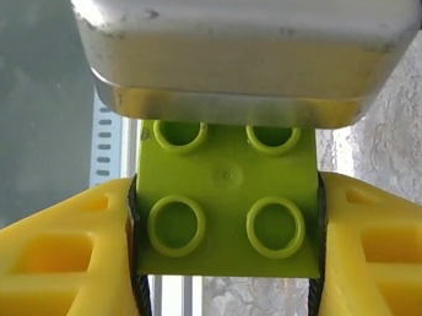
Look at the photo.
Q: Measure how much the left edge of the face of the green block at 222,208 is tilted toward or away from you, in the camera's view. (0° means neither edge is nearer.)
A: away from me by 5°
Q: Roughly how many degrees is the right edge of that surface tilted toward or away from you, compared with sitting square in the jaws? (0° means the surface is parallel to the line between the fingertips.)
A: toward me by 5°
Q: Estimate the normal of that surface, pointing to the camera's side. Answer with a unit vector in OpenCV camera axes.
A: x=-0.11, y=-0.05, z=-0.99
